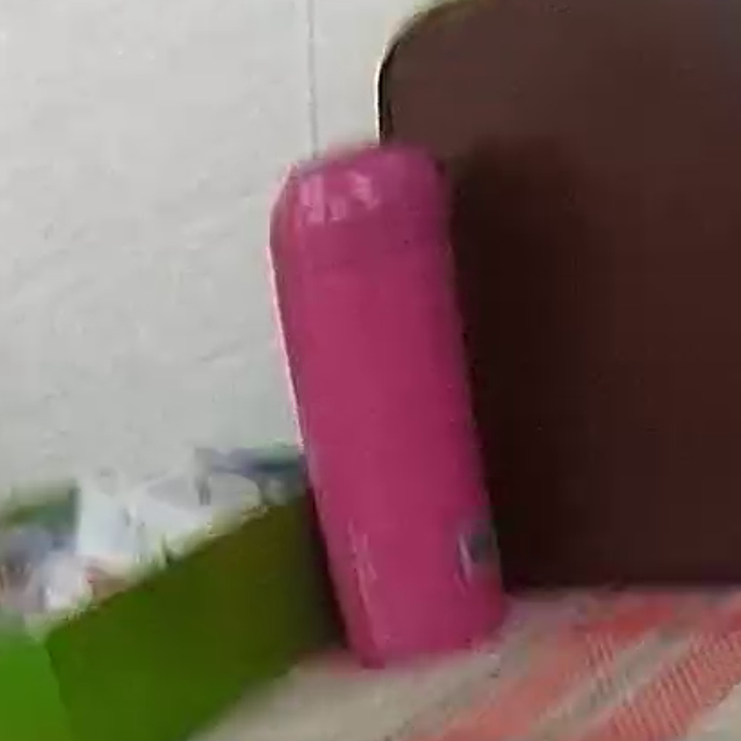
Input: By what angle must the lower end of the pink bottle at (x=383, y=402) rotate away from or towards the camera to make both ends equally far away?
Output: Turn it towards the camera by 8°
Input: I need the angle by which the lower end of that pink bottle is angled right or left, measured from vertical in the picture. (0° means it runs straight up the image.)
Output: Right by 8°
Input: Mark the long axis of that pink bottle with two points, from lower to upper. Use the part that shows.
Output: (x=429, y=657) and (x=353, y=149)
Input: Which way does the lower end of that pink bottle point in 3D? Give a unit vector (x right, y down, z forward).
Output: x=0.21, y=0.97, z=0.10
